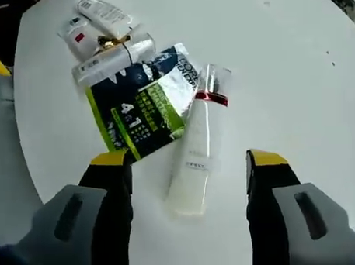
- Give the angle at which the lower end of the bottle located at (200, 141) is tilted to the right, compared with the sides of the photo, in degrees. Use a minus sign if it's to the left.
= -13
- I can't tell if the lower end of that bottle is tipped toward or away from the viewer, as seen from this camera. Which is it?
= Toward the viewer.
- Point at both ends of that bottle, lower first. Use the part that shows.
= (182, 215) and (216, 65)
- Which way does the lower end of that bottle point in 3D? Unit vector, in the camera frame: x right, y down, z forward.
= (-0.26, 0.94, -0.23)
